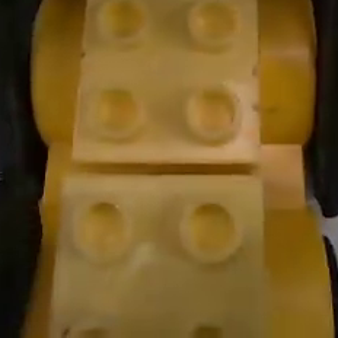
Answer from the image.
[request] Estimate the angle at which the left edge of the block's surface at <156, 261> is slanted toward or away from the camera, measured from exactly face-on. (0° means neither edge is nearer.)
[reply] away from the camera by 6 degrees
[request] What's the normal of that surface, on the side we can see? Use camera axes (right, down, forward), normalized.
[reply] (-0.08, -0.15, -0.99)
